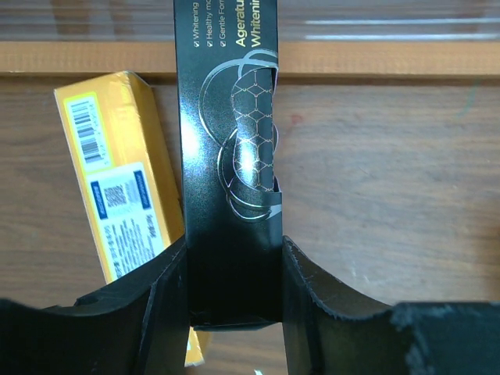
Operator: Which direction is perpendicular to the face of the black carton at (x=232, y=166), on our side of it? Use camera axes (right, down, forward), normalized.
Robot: [0.02, 0.06, -1.00]
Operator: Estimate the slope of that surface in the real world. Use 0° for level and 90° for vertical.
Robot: 4 deg
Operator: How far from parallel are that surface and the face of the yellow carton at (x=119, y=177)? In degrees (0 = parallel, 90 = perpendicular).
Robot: 3 deg
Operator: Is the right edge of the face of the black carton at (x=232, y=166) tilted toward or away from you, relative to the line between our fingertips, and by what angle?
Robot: Away from me by 1 deg
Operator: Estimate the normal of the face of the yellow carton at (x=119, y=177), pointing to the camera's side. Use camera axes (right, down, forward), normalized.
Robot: [-0.04, 0.06, -1.00]
